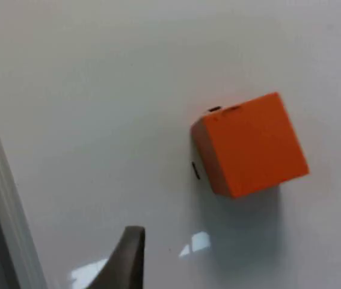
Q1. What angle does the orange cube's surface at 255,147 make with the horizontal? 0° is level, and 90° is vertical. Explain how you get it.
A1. Normal (right, down, forward): x=0.04, y=-0.18, z=-0.98
Up: x=0.08, y=-0.16, z=-0.98
Result: 3°.

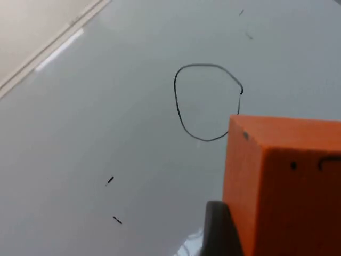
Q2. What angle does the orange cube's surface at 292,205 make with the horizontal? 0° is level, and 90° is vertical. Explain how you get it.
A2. Normal (right, down, forward): x=-0.12, y=0.14, z=-0.98
Up: x=0.07, y=-0.29, z=-0.95
Result: 27°.

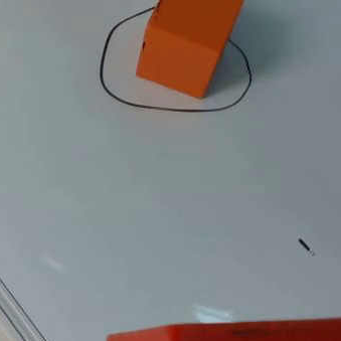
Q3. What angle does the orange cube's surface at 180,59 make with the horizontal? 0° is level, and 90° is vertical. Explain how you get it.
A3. Normal (right, down, forward): x=-0.29, y=0.79, z=-0.54
Up: x=0.16, y=-0.48, z=-0.86
Result: 88°.

